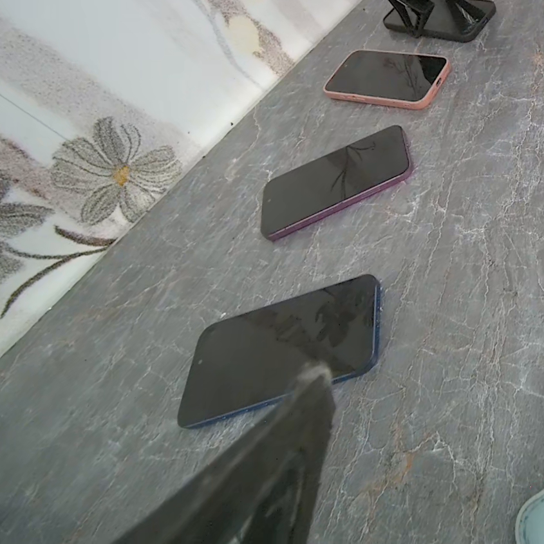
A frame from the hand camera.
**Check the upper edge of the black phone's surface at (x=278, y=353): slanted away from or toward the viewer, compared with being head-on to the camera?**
Away

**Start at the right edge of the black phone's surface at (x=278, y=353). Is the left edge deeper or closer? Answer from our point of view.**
Deeper

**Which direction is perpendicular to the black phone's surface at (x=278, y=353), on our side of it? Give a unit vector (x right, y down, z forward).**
x=-0.59, y=-0.46, z=-0.67

